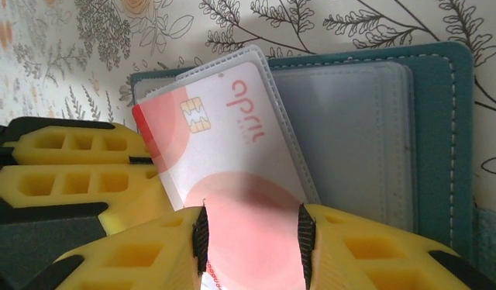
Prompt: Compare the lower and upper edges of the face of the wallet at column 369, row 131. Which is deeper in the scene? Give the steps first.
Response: Normal (right, down, forward): [-0.63, 0.24, -0.74]
Result: the lower edge

